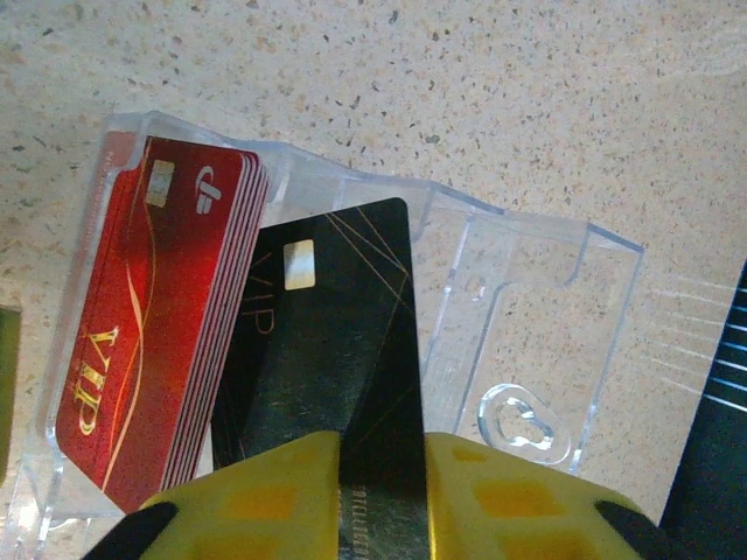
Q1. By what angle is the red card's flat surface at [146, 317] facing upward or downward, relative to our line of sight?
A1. Up by 7 deg

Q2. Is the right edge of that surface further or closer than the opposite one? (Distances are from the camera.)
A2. Closer

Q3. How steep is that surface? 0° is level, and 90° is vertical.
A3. 71 deg

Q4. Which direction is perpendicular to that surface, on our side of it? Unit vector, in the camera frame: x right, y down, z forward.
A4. (-0.56, -0.11, -0.82)

